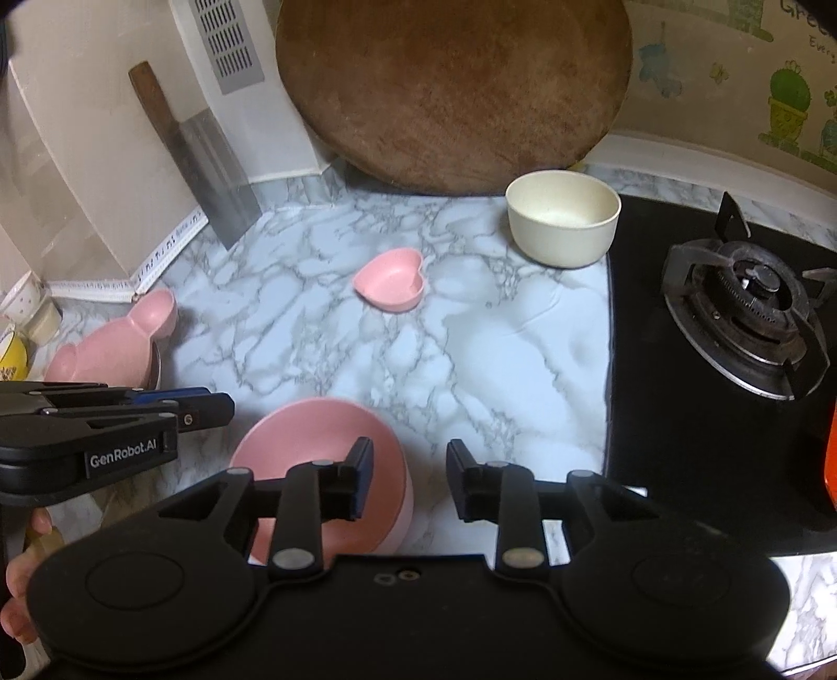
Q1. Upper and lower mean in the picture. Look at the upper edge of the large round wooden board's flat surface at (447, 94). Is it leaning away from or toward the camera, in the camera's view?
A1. toward

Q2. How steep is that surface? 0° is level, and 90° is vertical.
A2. 87 degrees

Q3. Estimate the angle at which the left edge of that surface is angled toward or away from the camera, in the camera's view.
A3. away by 7 degrees

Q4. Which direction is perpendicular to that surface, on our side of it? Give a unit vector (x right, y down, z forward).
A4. (-0.19, 0.80, -0.57)

